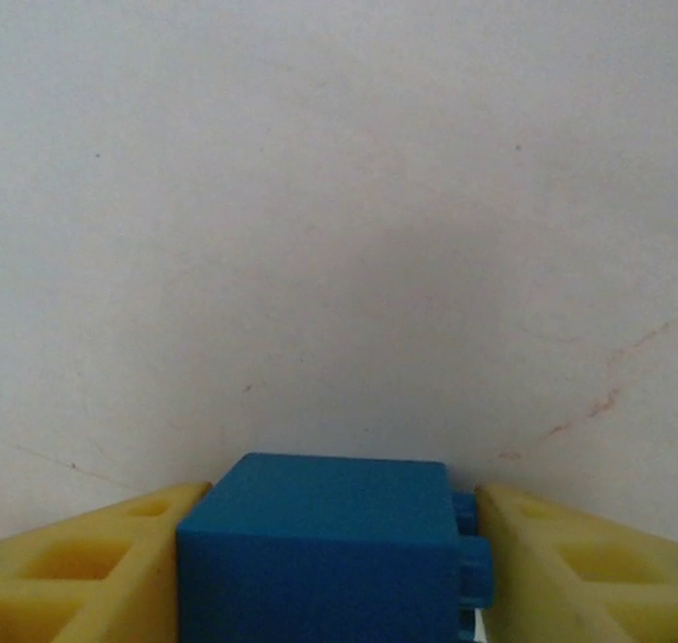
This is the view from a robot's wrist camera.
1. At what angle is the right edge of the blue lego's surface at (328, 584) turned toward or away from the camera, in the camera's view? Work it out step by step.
Normal (right, down, forward): x=-0.09, y=0.03, z=-1.00
Result: 7° toward.
